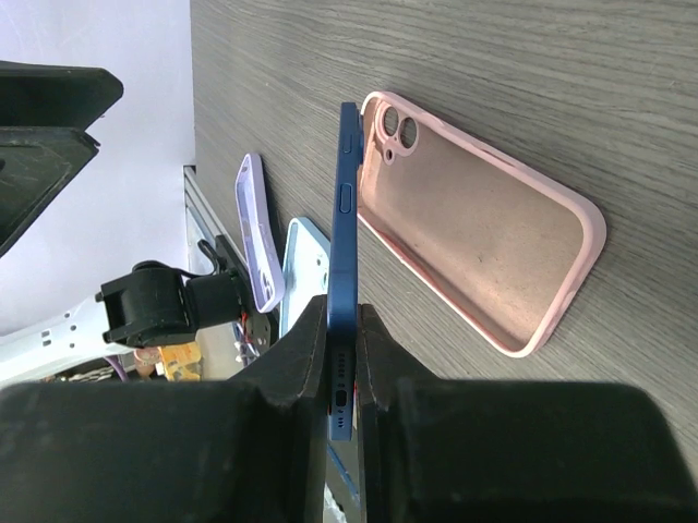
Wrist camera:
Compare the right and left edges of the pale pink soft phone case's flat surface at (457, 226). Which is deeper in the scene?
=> left
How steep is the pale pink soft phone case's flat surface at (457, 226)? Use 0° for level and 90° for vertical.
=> 2 degrees
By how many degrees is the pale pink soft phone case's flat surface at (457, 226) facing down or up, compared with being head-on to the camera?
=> 11 degrees down
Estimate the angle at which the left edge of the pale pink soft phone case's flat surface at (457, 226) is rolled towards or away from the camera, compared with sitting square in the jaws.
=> 59 degrees away
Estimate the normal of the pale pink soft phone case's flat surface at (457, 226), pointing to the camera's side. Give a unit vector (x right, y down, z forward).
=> x=-0.86, y=0.18, z=-0.48
